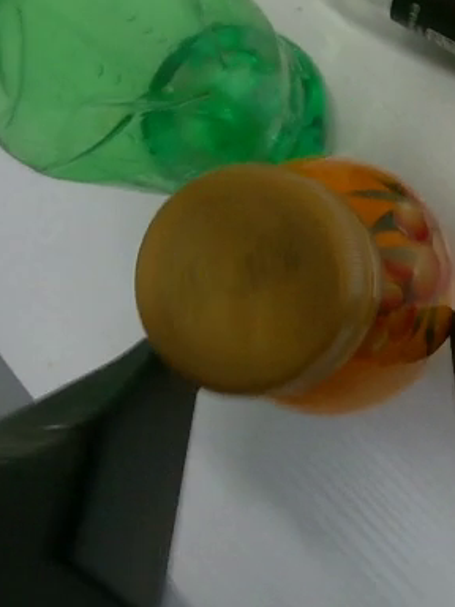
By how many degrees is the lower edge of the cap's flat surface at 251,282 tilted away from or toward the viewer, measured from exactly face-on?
2 degrees toward
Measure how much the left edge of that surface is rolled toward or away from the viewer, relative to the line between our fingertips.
9 degrees away
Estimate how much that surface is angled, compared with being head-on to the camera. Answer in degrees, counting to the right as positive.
-17
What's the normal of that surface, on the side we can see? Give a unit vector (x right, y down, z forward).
(-0.32, 0.00, -0.95)
